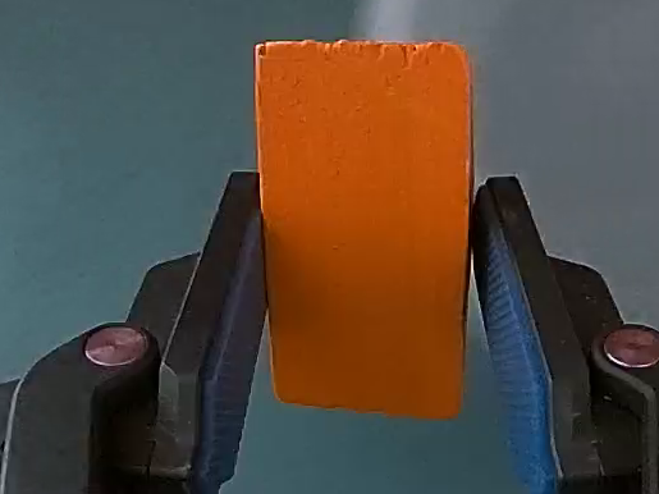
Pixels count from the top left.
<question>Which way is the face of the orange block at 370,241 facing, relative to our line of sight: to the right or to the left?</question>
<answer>left</answer>
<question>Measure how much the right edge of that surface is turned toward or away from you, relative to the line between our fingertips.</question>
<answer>toward by 8 deg</answer>
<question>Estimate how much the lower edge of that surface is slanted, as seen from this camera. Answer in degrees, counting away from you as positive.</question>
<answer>26</answer>
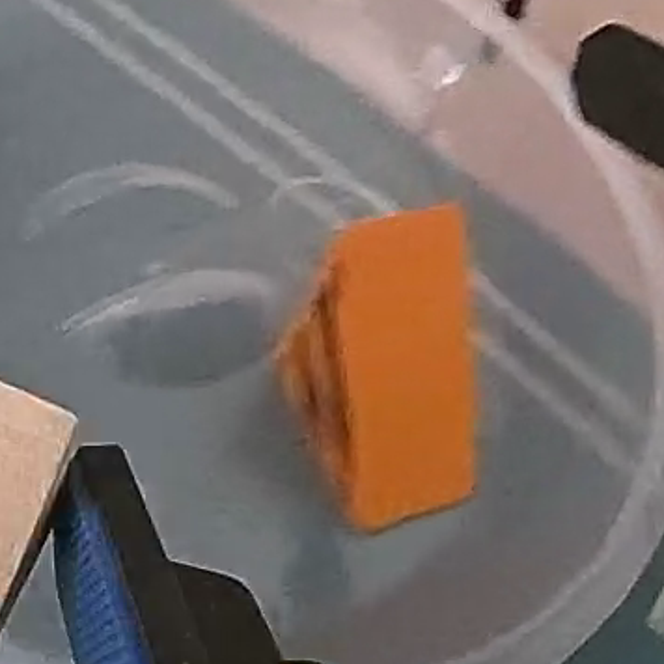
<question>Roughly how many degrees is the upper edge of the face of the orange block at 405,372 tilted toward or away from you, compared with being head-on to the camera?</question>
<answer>toward by 10 deg</answer>
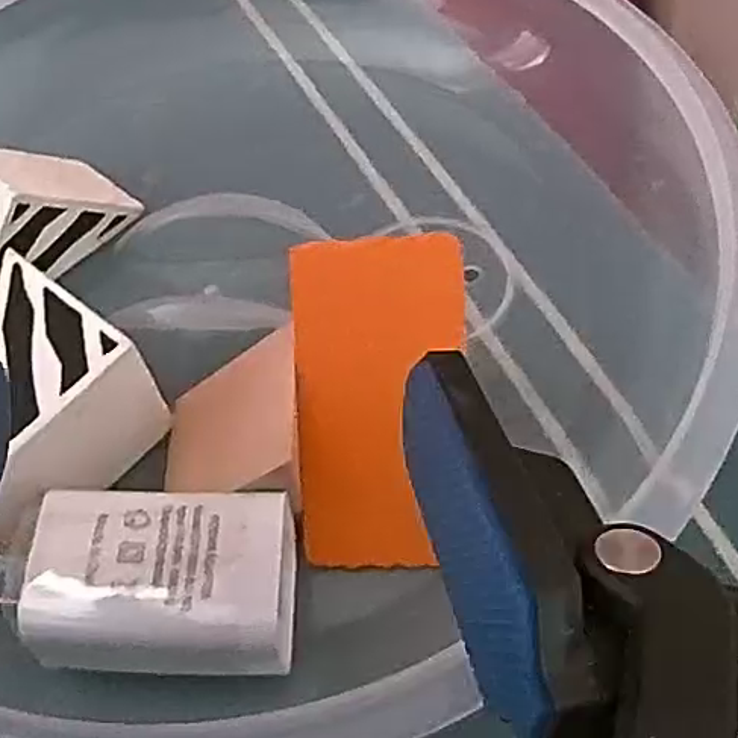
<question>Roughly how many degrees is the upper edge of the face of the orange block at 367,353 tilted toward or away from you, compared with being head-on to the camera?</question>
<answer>toward by 7 deg</answer>
